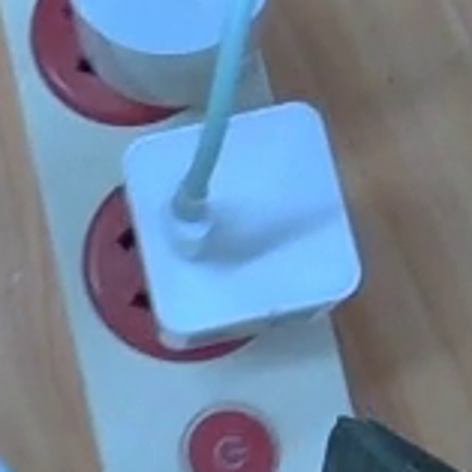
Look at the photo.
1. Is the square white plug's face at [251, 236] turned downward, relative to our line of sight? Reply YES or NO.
NO
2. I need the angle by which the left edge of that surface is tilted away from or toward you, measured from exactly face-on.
6 deg toward
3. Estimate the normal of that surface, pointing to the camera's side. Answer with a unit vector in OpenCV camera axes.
(0.10, -0.16, -0.98)
